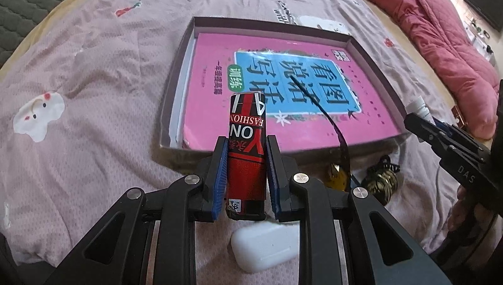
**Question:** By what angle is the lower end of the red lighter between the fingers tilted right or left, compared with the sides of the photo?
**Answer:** 1° left

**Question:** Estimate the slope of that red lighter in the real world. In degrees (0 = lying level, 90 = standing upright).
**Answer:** 14°

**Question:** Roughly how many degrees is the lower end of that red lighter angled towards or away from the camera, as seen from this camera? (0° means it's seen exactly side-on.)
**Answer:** 9° towards the camera

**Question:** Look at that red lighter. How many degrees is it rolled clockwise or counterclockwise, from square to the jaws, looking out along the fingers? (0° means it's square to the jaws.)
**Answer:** 2° clockwise

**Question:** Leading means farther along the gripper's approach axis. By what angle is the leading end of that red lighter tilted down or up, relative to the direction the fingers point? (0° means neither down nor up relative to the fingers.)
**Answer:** 48° up

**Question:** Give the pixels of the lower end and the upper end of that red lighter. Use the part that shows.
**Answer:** column 245, row 220 and column 248, row 92

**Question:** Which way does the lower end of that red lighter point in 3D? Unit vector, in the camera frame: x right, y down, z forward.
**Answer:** (-0.02, 0.98, -0.21)

